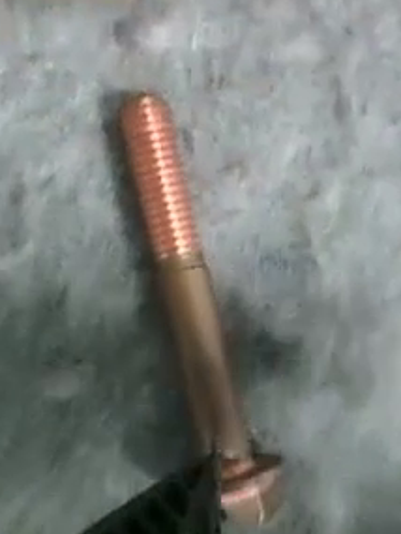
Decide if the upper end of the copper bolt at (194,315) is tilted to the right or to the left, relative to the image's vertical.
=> to the left
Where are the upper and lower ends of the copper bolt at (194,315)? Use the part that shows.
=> (134,95) and (251,527)
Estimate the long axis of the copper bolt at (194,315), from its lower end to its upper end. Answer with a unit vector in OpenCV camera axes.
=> [-0.26, -0.97, 0.04]
